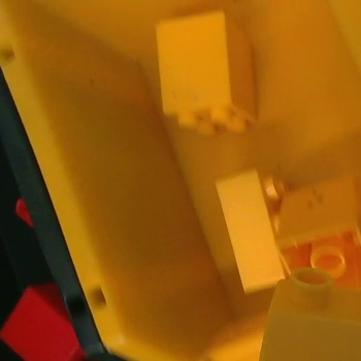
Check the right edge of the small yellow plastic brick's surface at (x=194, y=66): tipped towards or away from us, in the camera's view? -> towards us
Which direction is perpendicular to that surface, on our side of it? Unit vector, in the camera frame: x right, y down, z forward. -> x=-0.45, y=-0.07, z=-0.89
